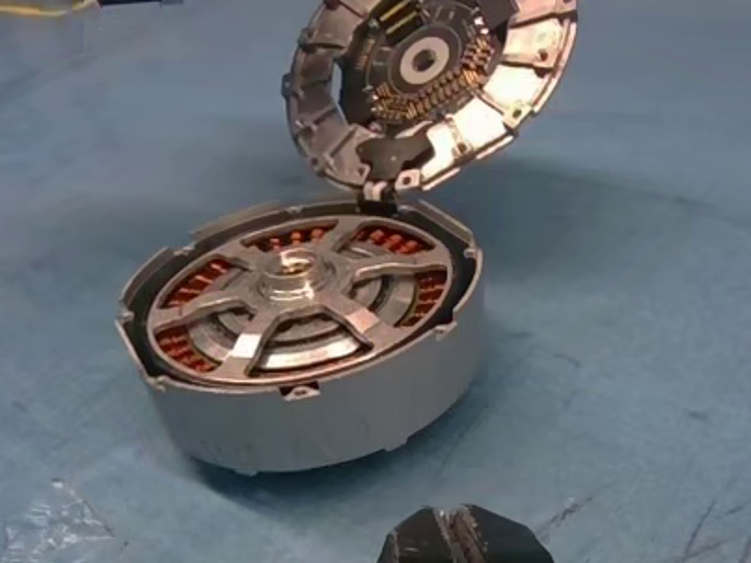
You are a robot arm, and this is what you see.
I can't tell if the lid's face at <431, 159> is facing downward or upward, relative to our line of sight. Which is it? Up
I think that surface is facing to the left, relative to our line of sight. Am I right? Yes
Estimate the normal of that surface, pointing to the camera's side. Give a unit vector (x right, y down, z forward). [-0.40, -0.49, -0.77]
